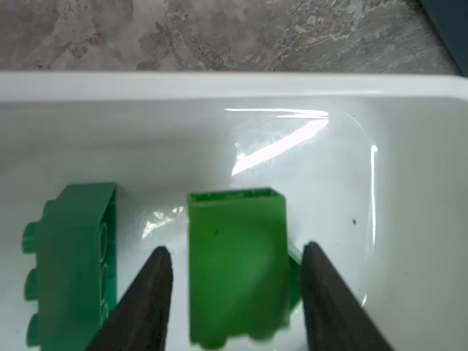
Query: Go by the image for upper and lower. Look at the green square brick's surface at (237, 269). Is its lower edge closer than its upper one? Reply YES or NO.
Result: NO
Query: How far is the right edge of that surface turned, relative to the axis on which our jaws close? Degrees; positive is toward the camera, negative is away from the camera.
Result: -7
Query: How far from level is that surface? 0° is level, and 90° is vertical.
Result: 12 degrees
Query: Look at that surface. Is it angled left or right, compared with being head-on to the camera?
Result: right
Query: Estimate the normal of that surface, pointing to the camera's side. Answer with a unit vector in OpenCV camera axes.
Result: (0.13, 0.16, -0.98)
